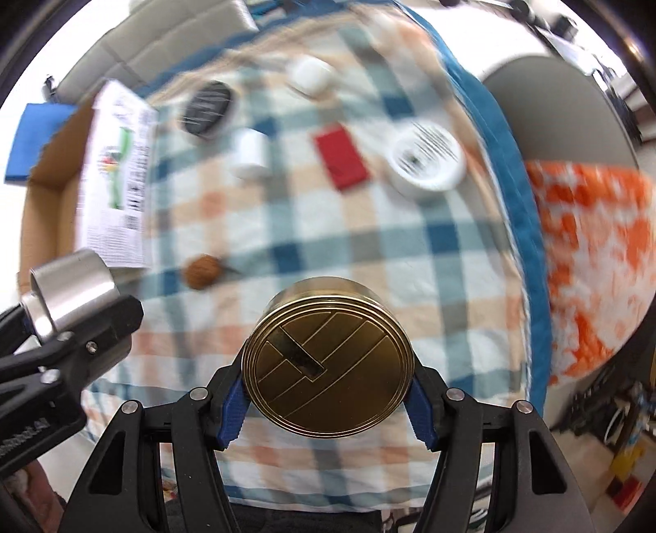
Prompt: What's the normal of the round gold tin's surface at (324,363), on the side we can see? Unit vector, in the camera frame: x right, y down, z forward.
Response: (-0.02, 0.06, -1.00)

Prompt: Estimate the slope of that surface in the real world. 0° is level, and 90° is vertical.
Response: 9 degrees

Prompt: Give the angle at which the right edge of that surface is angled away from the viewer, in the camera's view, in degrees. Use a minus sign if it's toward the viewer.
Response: -2

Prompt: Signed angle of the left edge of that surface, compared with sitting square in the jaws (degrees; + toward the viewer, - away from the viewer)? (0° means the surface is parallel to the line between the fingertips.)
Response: -2

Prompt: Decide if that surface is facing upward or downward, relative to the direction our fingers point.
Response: upward

